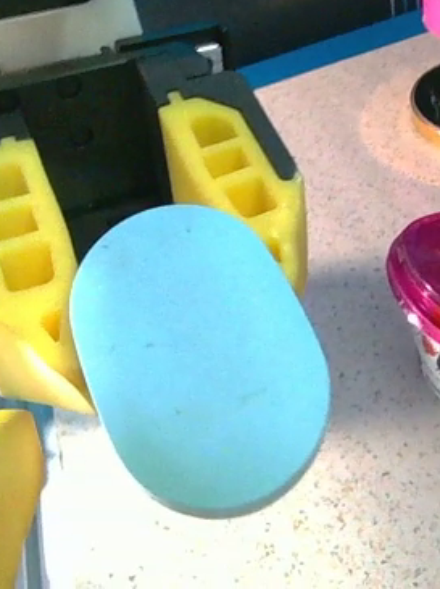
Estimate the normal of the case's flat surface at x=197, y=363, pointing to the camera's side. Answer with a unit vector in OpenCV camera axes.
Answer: [-0.02, -0.39, -0.92]
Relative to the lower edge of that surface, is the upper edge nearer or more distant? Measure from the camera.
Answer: More distant
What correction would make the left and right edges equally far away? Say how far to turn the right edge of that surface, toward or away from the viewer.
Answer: Turn it away from the viewer by 3 degrees
